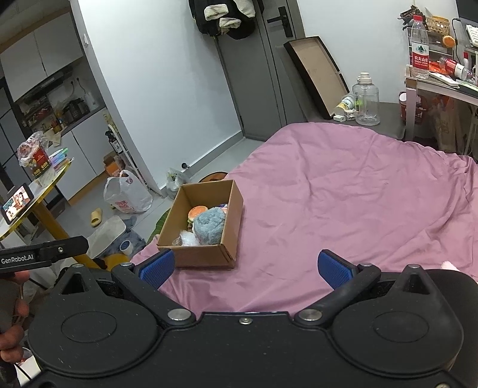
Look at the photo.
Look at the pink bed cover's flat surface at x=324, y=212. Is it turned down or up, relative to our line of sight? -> Up
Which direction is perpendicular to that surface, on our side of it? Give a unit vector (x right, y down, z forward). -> x=-0.32, y=-0.73, z=-0.60
